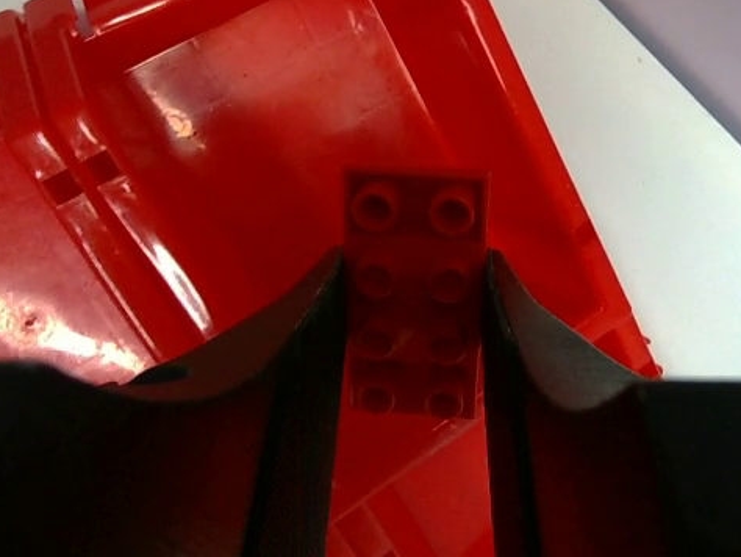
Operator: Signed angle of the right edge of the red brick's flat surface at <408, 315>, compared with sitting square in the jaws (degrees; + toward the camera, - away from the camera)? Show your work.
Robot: Normal (right, down, forward): (-0.12, 0.42, -0.90)
Line between the fingertips: (0.99, 0.02, -0.12)
Result: 0
